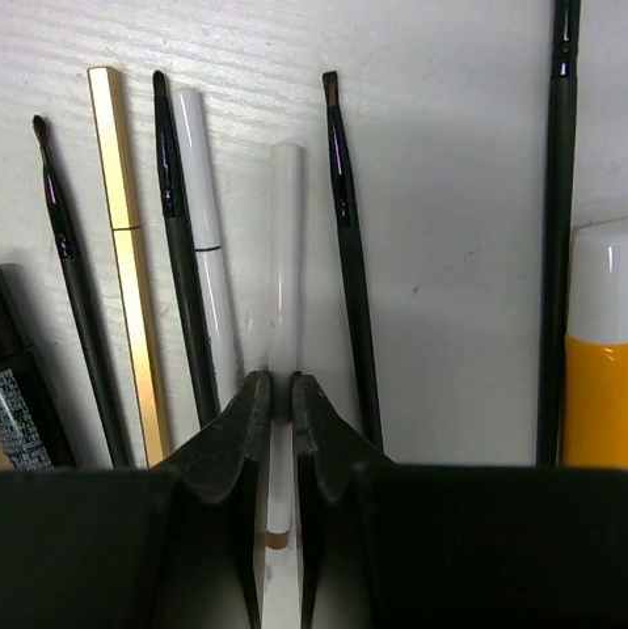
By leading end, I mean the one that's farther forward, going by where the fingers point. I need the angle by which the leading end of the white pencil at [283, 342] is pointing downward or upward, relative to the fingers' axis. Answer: Upward by 56°
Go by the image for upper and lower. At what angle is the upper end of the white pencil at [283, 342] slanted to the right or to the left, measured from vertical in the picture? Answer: To the right by 1°
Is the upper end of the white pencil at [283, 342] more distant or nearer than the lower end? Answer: Nearer
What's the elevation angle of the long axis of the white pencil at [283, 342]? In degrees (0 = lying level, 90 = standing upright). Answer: 1°
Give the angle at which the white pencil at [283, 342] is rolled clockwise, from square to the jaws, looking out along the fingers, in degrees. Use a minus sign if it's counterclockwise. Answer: 2
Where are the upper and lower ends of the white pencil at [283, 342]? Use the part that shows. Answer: [288, 144] and [279, 548]
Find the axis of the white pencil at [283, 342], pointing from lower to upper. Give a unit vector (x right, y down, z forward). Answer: (0.04, -0.96, -0.26)
